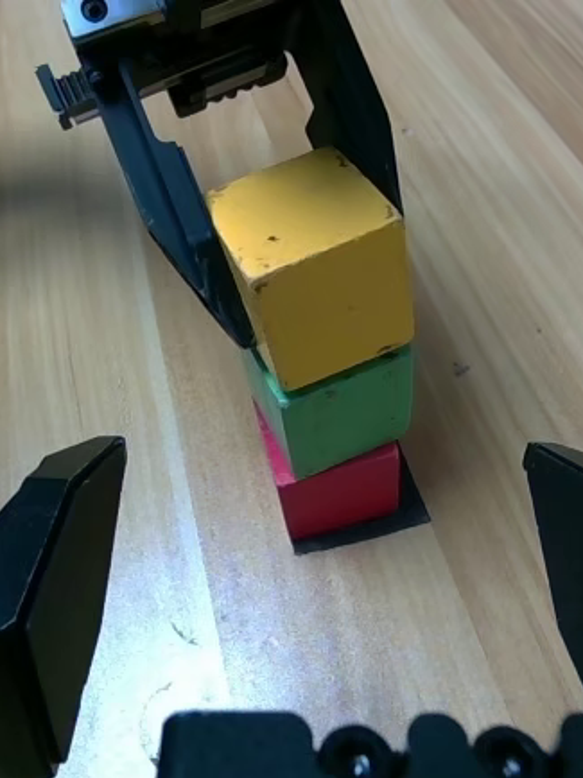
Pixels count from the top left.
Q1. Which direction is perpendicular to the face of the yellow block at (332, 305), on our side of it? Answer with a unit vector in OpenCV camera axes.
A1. x=0.33, y=0.55, z=-0.77

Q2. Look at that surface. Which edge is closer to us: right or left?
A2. Left

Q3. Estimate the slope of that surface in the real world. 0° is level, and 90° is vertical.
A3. 76 degrees

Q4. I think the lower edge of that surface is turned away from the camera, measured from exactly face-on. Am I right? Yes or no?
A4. Yes

